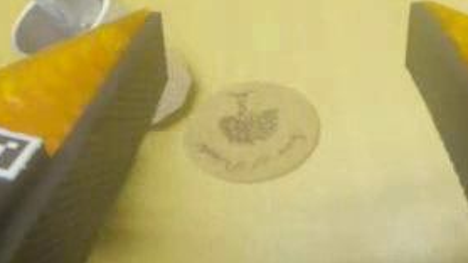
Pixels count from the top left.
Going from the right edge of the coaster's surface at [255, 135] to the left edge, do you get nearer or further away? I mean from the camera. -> further away
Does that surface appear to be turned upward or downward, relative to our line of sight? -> up
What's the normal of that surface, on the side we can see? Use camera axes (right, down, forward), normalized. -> (-0.32, -0.37, -0.87)
